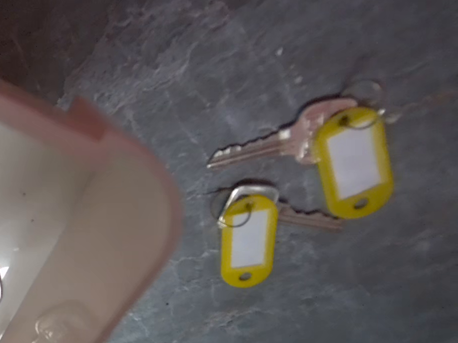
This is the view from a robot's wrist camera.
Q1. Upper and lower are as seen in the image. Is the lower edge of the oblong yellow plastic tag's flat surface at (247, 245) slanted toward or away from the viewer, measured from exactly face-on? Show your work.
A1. Normal (right, down, forward): [0.32, 0.34, -0.89]
Result: away

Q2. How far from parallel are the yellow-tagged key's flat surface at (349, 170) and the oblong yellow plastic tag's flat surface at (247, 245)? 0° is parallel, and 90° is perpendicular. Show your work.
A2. Normal (right, down, forward): [0.38, 0.33, -0.87]
Other normal: [0.32, 0.34, -0.89]
Result: 4°

